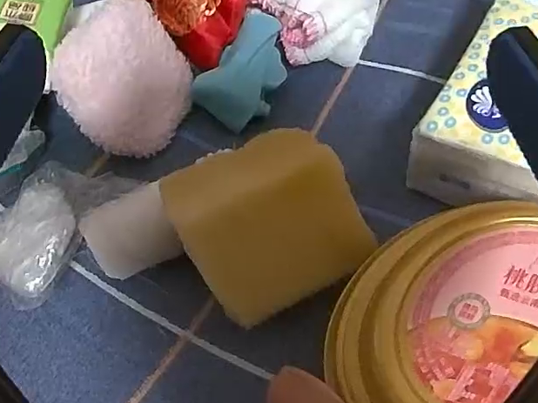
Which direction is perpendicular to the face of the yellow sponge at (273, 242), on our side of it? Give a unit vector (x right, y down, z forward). (0.34, 0.27, -0.90)
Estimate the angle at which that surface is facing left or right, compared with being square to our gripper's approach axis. 22° right.
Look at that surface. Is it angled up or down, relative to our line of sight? Down.
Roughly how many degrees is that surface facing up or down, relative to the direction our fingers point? 33° up.
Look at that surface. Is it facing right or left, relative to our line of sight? Right.
